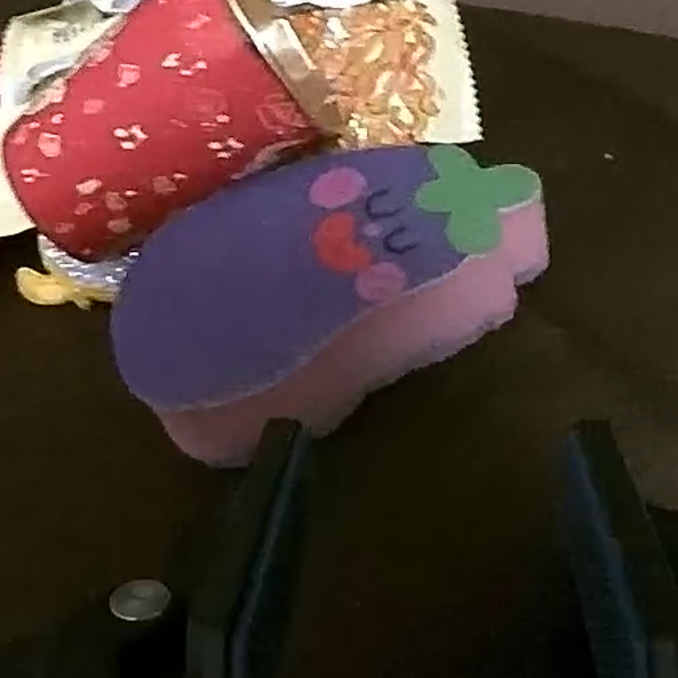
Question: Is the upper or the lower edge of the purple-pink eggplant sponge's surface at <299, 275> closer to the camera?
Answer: The lower edge.

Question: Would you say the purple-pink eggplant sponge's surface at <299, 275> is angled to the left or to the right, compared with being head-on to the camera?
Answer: To the left.

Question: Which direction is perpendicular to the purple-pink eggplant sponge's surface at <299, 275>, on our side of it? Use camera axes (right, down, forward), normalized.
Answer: x=-0.23, y=-0.56, z=-0.80

